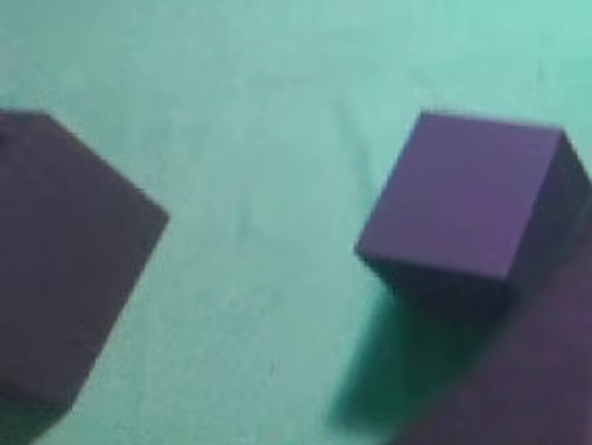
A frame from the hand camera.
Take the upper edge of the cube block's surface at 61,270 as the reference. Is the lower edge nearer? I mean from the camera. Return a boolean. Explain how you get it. Normal (right, down, forward): x=0.79, y=0.14, z=-0.60
Result: false
